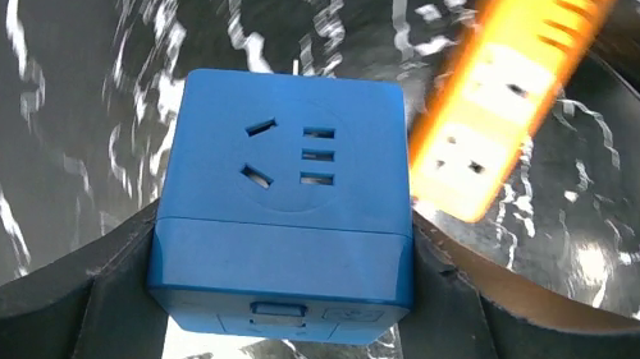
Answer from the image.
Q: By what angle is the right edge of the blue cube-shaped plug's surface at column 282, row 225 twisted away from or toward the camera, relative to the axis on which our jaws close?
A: 1 deg away from the camera
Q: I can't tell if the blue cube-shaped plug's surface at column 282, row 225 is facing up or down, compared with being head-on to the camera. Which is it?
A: up
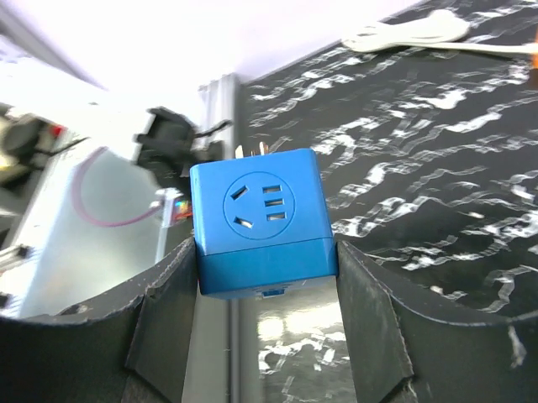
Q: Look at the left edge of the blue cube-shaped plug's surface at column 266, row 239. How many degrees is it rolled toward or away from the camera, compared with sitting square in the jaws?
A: 1 deg away from the camera
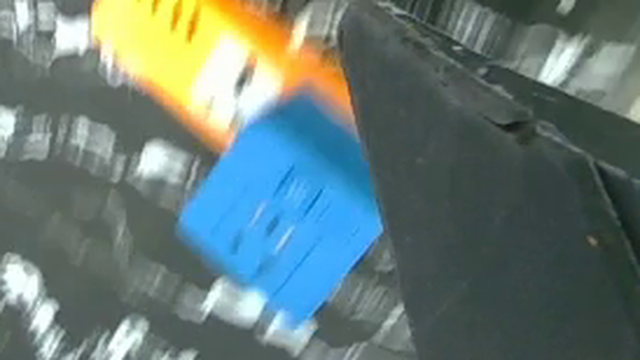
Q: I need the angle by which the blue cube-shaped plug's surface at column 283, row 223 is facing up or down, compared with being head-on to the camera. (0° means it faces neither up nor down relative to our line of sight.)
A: 18 deg down
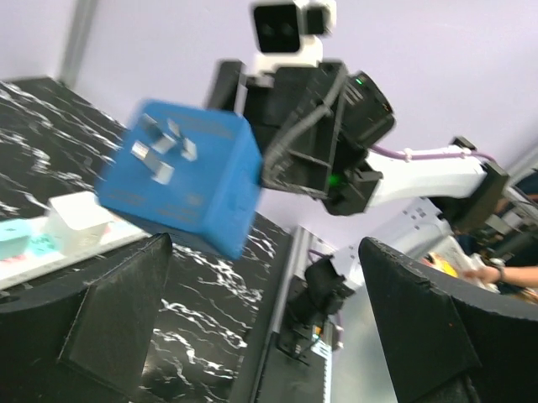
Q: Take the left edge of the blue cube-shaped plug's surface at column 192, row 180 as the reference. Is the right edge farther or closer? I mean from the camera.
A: closer
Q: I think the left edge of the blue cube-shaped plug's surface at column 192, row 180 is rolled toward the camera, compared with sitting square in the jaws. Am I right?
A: no
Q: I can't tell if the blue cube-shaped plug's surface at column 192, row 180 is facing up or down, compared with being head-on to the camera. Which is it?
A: up
